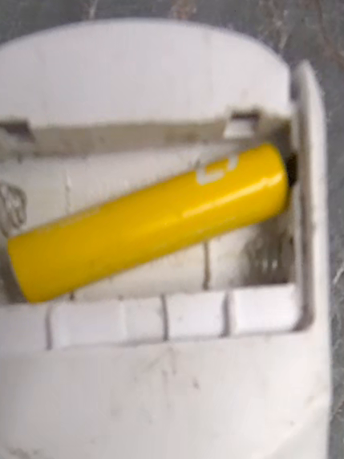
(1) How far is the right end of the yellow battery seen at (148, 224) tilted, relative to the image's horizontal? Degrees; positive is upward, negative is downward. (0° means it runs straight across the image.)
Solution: 22
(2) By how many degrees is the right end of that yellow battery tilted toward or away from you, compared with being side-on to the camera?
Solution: 4 degrees away.
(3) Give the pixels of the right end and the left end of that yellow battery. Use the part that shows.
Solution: (287, 169) and (14, 278)
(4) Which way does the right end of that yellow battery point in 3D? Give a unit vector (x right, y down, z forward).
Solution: (0.94, -0.33, 0.10)
